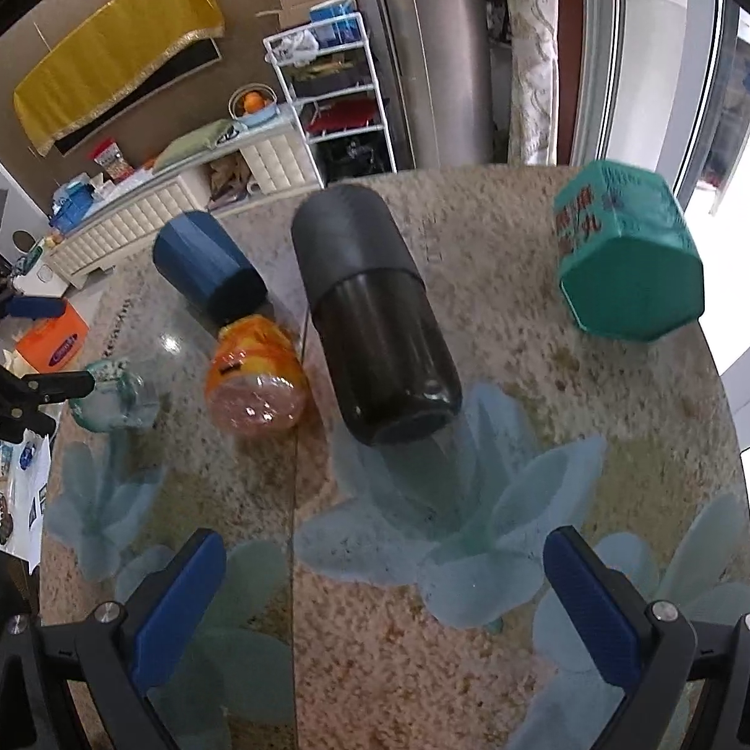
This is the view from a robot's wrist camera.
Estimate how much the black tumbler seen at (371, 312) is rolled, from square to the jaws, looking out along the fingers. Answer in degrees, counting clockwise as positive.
-18
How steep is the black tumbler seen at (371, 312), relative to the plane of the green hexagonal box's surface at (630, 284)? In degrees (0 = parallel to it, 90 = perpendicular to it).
61°
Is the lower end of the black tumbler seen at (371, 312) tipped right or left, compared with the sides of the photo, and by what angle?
17° right
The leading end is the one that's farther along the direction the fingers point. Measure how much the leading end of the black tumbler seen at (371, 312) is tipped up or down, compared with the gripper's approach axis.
61° up
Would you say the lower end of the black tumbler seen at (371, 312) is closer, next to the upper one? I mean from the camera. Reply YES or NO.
YES
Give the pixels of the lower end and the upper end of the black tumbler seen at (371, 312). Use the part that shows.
(410, 441) and (332, 185)
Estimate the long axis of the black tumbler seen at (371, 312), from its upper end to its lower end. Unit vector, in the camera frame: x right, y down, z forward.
(0.26, 0.90, -0.35)
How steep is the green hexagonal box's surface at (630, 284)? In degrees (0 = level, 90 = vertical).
89°
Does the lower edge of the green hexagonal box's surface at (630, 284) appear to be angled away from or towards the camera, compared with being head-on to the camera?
Away from the camera
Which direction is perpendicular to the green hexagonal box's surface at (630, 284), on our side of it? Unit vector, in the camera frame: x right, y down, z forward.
(-0.24, 0.88, -0.42)
